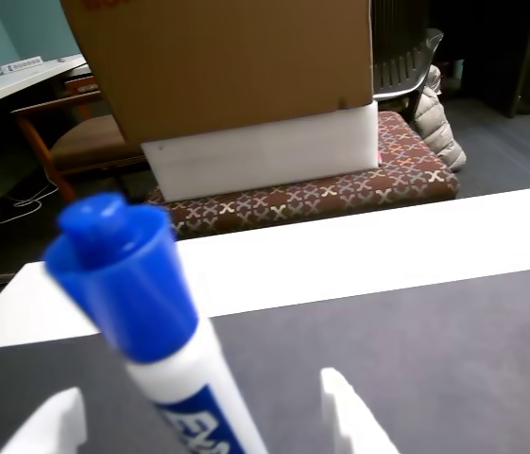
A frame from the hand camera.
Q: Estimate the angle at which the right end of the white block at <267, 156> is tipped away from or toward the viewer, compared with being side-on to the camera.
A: 8° toward
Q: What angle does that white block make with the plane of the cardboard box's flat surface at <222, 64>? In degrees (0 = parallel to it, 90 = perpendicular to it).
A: 1°
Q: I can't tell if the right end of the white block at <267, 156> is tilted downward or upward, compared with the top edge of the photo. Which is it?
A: up
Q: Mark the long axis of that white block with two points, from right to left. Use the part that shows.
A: <380, 136> and <150, 176>
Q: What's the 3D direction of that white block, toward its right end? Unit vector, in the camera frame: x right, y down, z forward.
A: [0.97, -0.16, -0.17]
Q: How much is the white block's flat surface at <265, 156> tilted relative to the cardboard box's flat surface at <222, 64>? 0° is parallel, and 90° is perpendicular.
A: 1°
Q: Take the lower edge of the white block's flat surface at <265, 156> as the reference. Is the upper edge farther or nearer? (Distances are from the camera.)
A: nearer
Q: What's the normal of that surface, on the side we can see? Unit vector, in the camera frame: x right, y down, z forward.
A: [-0.04, 0.59, -0.81]
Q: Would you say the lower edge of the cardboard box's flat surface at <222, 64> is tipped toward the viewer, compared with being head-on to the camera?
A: no
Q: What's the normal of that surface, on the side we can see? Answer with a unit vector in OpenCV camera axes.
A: [-0.06, 0.58, -0.81]
